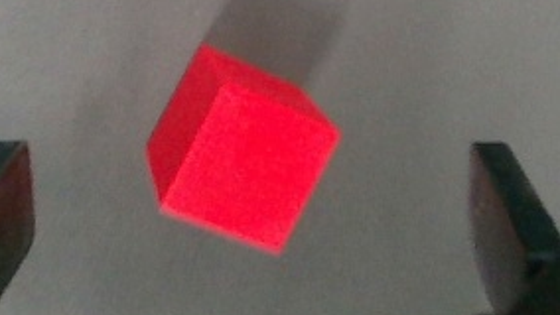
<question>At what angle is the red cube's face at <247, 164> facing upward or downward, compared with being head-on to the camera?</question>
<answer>20 degrees down</answer>
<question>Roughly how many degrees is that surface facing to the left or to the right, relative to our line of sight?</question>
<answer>12 degrees right</answer>
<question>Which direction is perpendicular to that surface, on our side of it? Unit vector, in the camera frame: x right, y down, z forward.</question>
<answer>(0.23, 0.33, -0.92)</answer>
